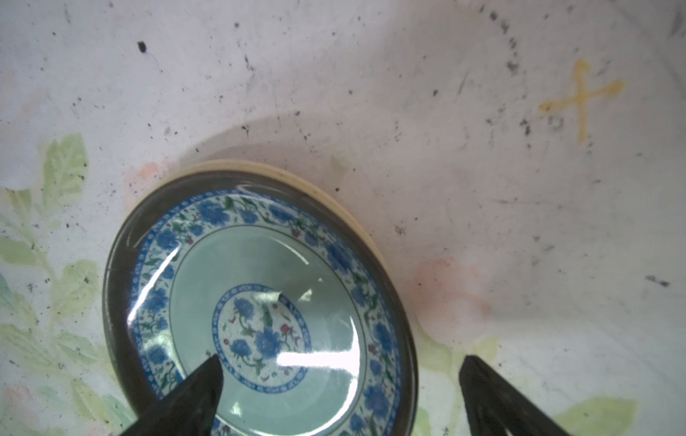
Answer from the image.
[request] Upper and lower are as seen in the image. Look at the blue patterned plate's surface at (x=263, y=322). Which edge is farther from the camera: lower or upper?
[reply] lower
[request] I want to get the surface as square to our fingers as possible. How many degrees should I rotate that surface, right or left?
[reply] turn it 15 degrees right
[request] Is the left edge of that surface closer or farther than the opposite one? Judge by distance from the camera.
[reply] farther
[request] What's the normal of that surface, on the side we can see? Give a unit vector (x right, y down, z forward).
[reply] [-0.23, 0.15, -0.96]
